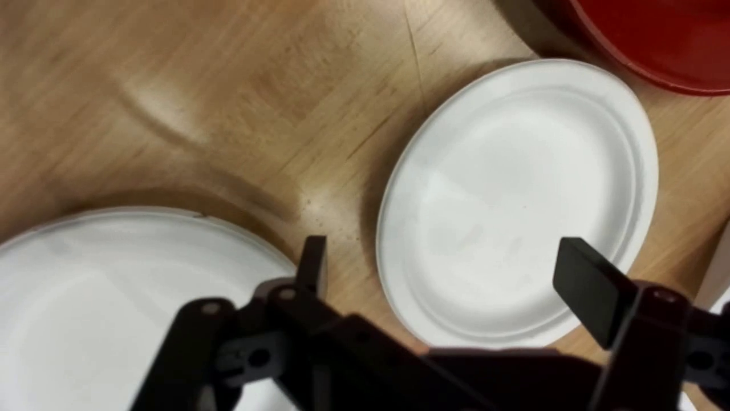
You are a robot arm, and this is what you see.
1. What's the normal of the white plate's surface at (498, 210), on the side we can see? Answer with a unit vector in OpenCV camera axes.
(0.27, 0.35, -0.90)
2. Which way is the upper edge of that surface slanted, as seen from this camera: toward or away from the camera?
toward the camera
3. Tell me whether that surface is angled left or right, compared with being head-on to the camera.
right
